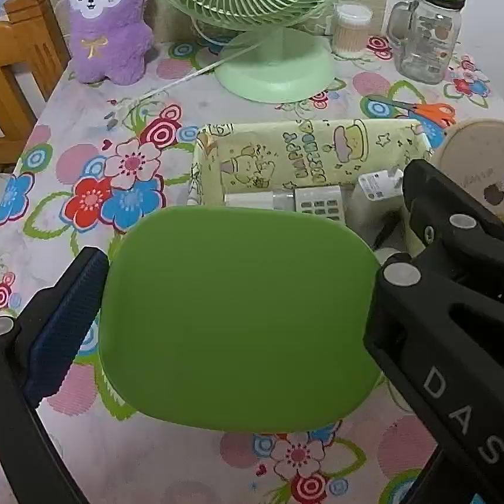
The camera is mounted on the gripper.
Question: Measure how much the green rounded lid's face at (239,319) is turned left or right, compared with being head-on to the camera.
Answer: 1° right

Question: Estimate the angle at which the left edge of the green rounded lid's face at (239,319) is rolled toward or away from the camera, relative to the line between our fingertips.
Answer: 0°

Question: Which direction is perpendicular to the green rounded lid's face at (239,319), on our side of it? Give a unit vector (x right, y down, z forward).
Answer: x=0.04, y=-0.18, z=-0.98

